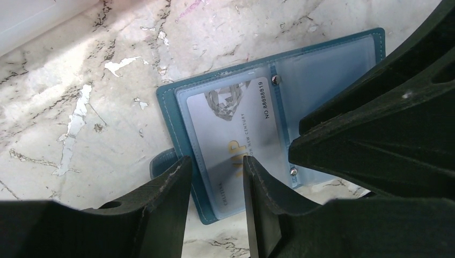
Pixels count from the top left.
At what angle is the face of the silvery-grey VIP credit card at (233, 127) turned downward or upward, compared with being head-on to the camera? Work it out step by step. Normal (right, down, forward): [0.22, 0.25, -0.94]
Result: 14° down
